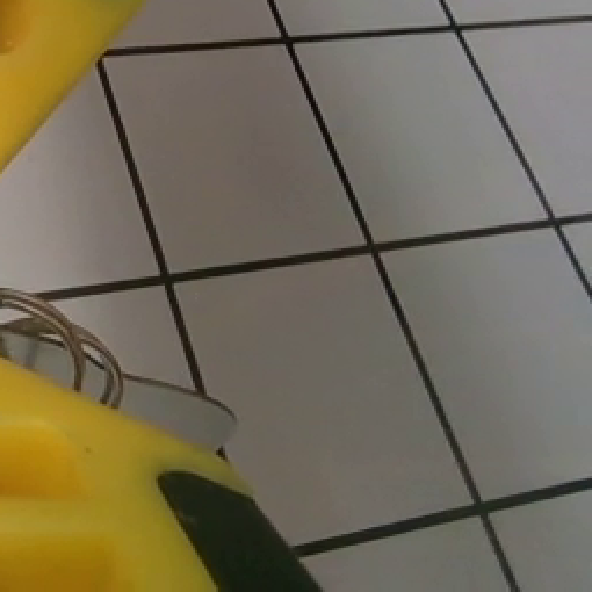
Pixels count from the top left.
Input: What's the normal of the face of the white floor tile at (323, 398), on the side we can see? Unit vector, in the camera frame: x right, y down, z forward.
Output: [0.57, -0.24, -0.78]
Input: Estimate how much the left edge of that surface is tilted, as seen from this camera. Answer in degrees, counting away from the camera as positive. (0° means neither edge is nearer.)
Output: -37
